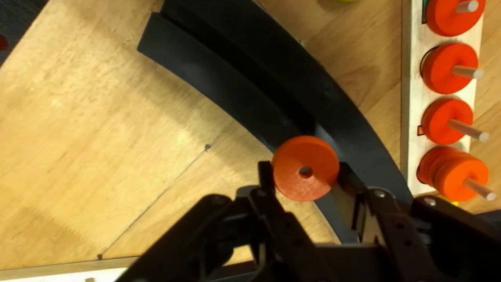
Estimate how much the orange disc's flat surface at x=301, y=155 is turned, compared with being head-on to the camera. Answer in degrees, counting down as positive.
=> 17
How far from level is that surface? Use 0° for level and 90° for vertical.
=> 9 degrees
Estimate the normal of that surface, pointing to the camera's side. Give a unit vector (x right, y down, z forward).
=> x=-0.02, y=0.25, z=-0.97
